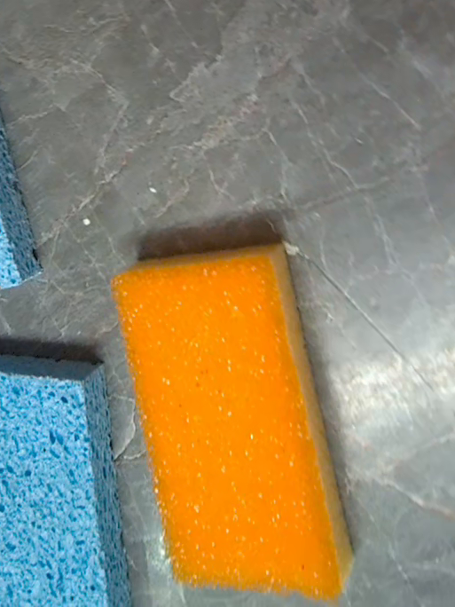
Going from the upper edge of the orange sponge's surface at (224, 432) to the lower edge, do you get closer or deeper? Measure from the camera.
Deeper.
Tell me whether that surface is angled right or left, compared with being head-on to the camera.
Left.
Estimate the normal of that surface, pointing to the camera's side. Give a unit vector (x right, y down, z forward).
x=-0.40, y=0.37, z=-0.84
